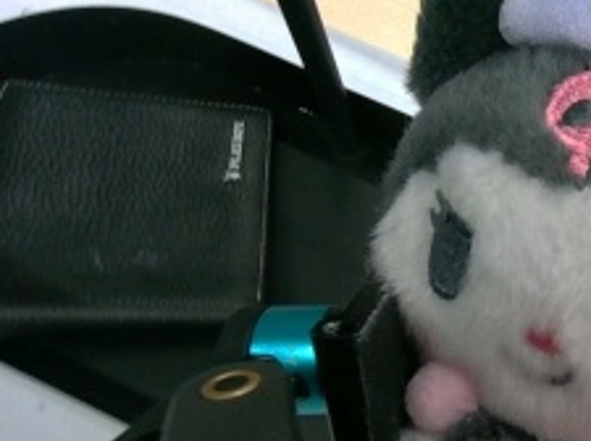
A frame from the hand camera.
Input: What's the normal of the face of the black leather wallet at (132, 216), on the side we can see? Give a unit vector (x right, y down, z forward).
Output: [0.04, -0.61, -0.79]
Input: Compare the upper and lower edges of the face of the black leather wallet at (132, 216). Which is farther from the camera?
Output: upper
